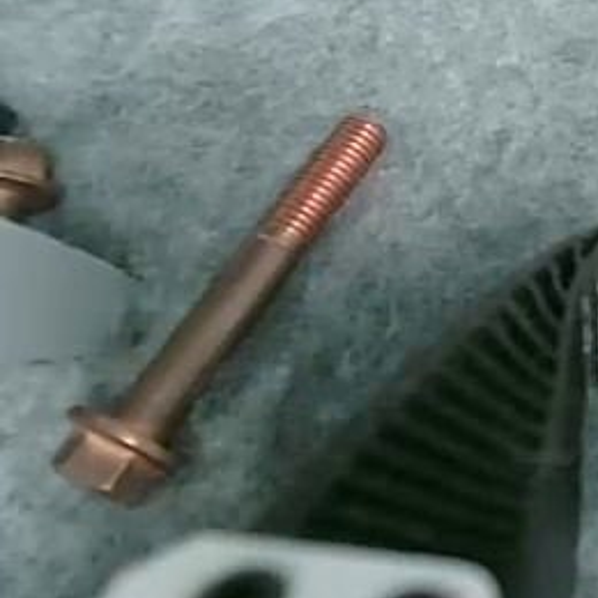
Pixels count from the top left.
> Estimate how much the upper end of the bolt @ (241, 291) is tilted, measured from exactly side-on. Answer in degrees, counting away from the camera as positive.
13
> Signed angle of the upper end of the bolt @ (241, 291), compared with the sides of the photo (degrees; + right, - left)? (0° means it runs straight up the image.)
37
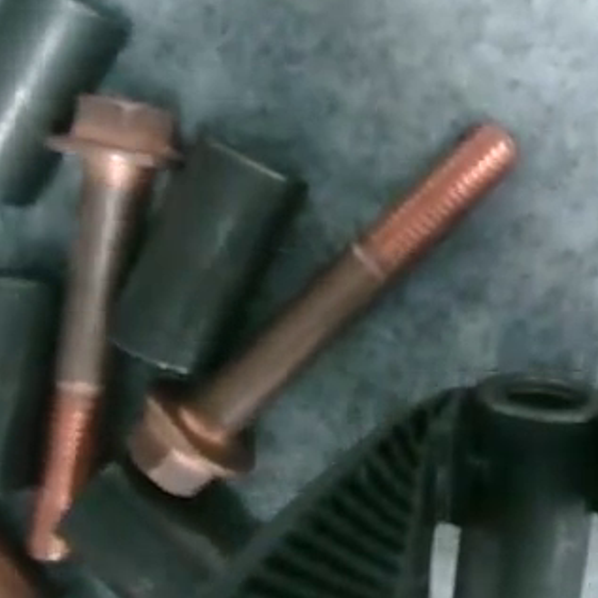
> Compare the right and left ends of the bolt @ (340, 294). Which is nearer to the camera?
the right end
